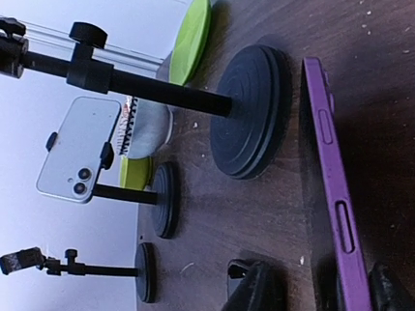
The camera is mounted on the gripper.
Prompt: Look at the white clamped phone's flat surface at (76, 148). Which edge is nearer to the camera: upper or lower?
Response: Lower

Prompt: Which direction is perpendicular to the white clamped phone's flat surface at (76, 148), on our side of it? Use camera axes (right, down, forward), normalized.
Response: [0.03, -0.58, -0.82]

